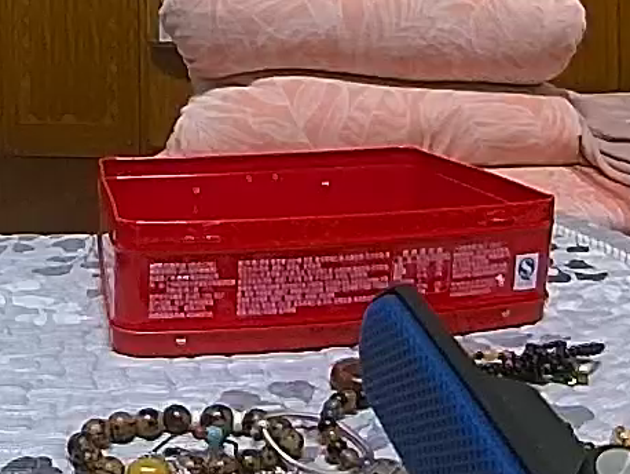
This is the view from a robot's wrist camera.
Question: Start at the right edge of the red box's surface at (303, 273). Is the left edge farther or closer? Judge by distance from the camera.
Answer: closer

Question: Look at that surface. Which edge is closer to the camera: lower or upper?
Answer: the upper edge

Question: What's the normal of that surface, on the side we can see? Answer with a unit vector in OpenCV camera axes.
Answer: x=0.28, y=0.22, z=-0.93

